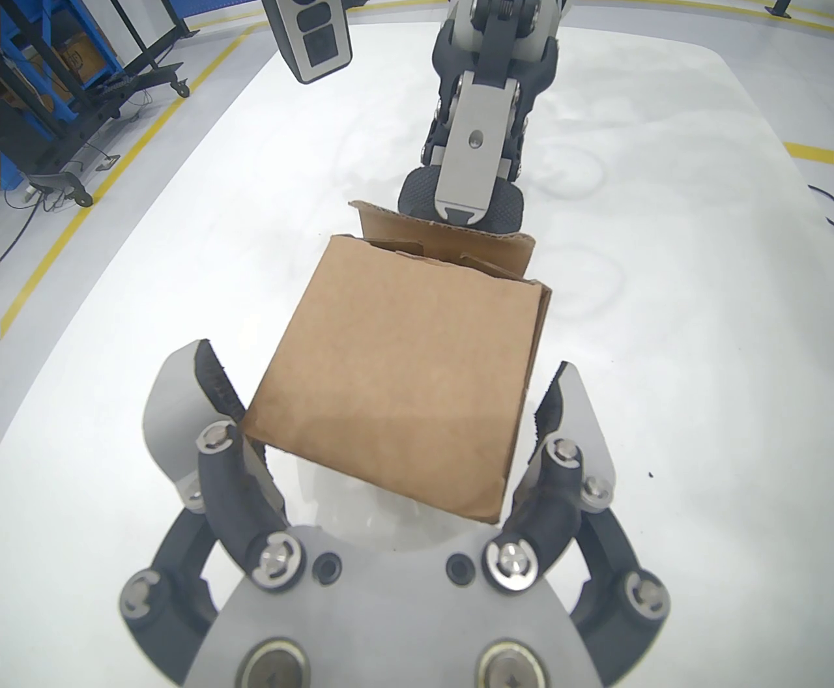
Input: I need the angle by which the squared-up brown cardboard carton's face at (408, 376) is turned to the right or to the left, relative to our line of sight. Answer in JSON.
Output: {"direction": "right", "degrees": 2}
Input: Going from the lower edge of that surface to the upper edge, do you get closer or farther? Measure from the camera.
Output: farther
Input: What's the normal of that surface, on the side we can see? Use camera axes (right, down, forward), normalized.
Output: x=0.05, y=-0.46, z=-0.89
